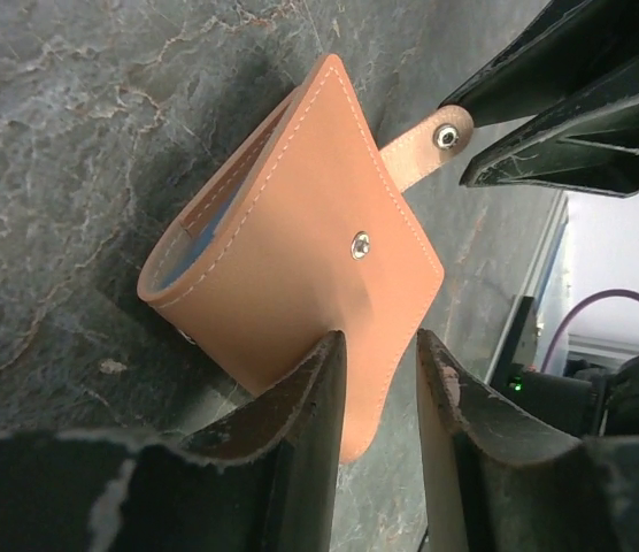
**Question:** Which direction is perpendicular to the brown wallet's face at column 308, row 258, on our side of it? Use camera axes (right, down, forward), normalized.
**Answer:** x=0.77, y=0.22, z=-0.60

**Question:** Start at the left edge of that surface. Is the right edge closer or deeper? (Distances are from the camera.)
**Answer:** deeper

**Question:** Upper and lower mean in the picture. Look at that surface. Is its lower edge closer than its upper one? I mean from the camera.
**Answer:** no

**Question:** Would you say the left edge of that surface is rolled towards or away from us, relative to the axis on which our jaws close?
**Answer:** towards us

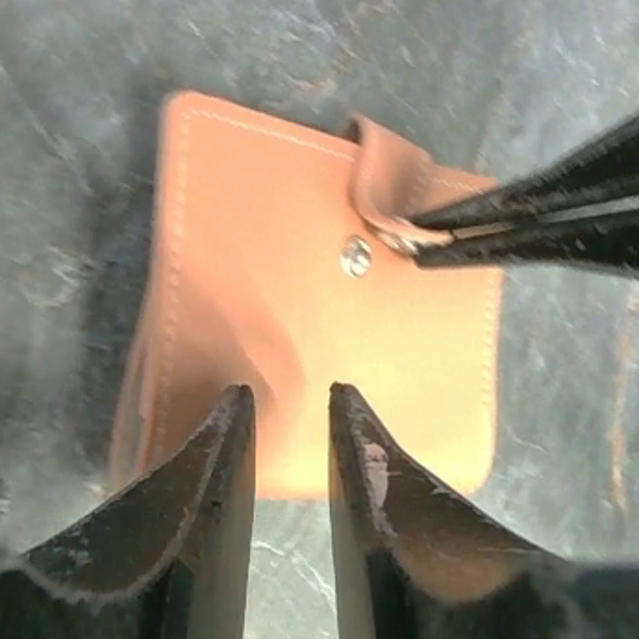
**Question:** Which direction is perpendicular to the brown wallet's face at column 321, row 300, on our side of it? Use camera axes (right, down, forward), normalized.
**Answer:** x=0.66, y=0.04, z=-0.75

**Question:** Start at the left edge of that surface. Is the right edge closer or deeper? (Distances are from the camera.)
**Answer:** deeper

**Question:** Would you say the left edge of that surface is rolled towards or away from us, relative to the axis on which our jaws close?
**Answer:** towards us

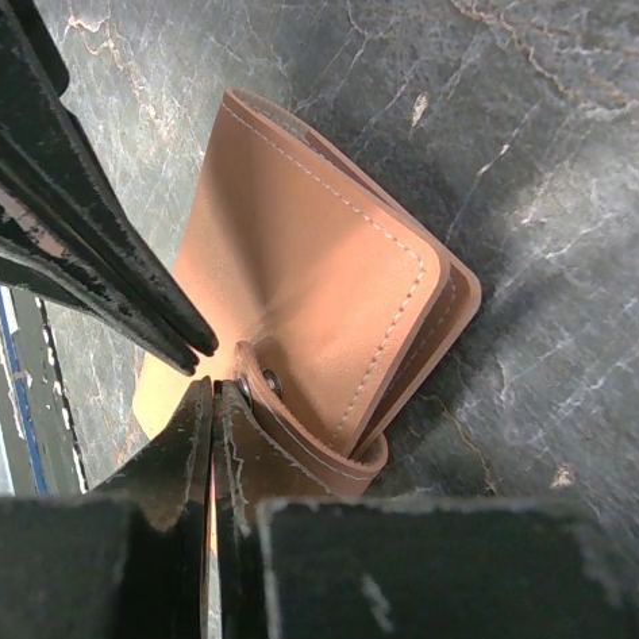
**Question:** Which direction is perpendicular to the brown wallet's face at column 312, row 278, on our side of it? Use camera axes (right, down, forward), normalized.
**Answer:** x=-0.71, y=0.09, z=-0.69

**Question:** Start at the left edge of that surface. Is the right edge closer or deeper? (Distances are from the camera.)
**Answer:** closer

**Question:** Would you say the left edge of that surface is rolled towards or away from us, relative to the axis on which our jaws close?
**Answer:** away from us

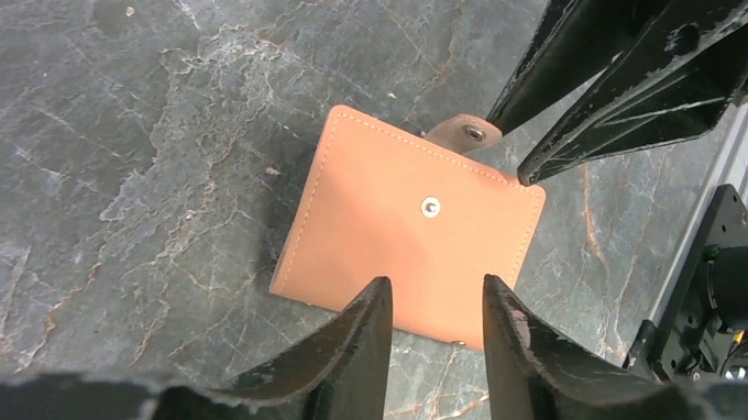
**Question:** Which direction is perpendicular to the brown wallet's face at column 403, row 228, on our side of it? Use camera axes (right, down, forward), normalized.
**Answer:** x=0.30, y=0.13, z=-0.94

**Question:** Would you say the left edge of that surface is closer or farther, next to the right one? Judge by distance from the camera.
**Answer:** closer

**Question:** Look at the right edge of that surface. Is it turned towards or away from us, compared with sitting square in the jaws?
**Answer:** away from us

